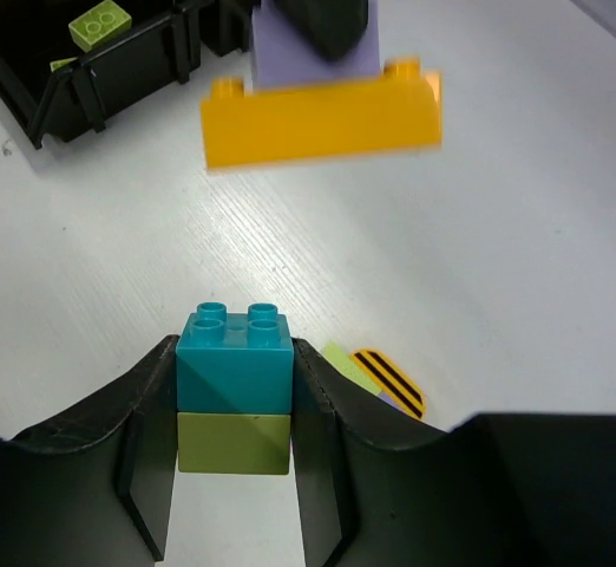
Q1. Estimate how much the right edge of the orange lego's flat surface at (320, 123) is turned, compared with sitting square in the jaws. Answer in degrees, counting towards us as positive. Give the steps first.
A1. Normal (right, down, forward): x=0.12, y=0.25, z=-0.96
Line between the fingertips: x=0.99, y=-0.01, z=0.14
Result: 1

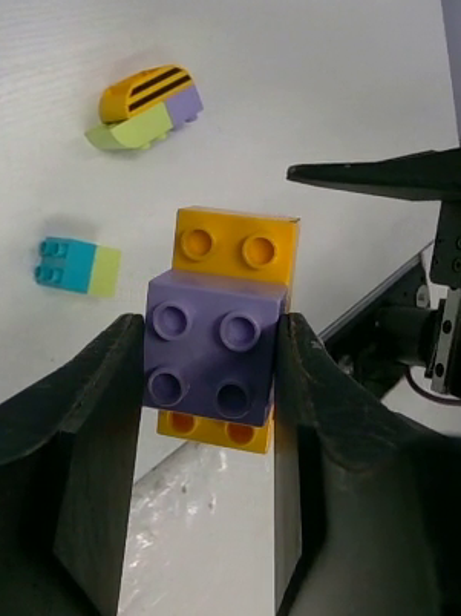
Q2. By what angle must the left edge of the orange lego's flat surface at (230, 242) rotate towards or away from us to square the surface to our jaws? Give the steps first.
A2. Normal (right, down, forward): x=-0.16, y=0.06, z=-0.99
Line between the fingertips: x=1.00, y=0.00, z=0.01
Result: Turn it 10 degrees towards us.

